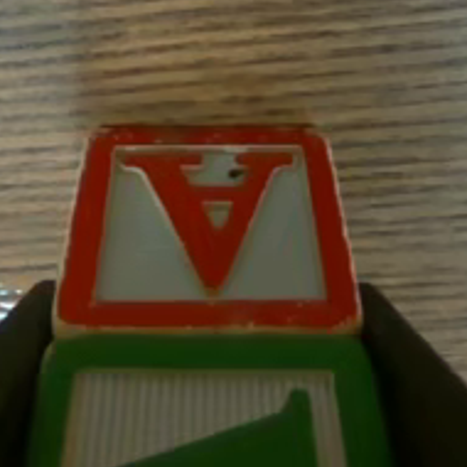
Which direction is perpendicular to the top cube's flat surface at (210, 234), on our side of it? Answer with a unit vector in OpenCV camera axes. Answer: [0.05, -0.67, -0.74]
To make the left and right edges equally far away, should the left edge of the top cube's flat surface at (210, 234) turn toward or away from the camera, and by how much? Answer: Turn it away from the camera by 2°
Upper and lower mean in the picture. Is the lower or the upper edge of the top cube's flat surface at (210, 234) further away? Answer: The upper edge
